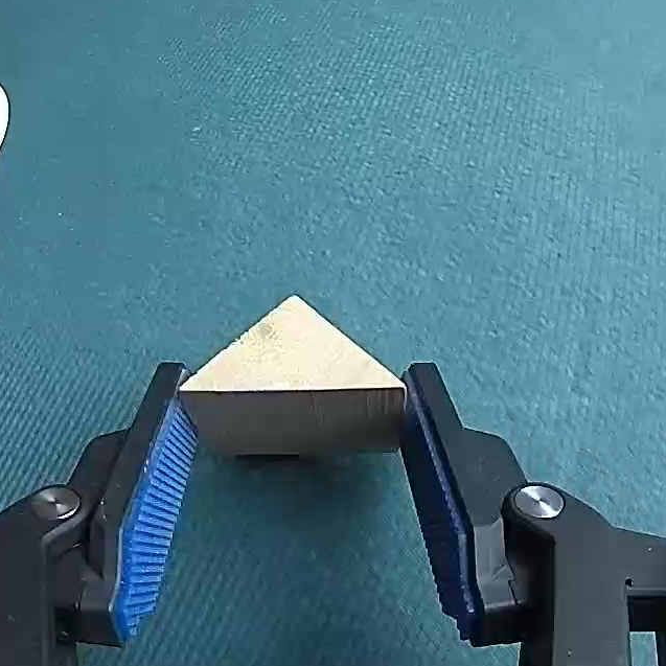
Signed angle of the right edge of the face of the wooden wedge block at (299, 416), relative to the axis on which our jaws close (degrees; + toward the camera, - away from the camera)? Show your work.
Normal (right, down, forward): [-0.03, 0.81, -0.59]
Line between the fingertips: [1.00, 0.00, 0.05]
Result: 3
